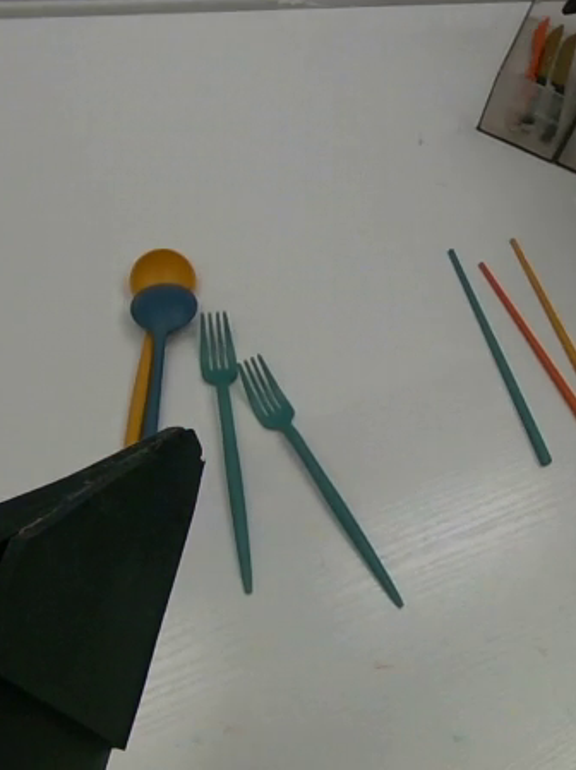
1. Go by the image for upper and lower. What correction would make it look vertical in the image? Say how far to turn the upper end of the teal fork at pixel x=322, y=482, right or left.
turn it 33° right
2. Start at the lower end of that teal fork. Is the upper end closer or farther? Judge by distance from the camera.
farther
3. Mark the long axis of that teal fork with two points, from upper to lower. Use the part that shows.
x=244, y=362 and x=402, y=606
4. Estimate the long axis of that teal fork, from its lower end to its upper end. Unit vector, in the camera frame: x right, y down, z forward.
(-0.51, -0.78, 0.37)
